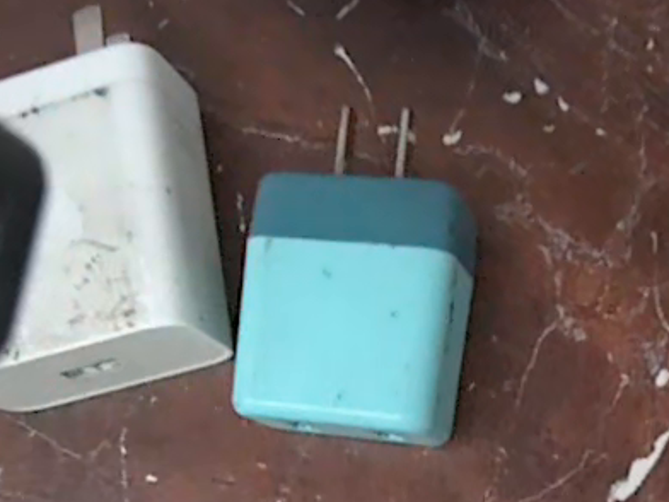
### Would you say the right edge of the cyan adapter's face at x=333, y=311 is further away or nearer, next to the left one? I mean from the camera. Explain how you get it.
Normal (right, down, forward): [-0.30, -0.24, -0.92]
Result: Nearer

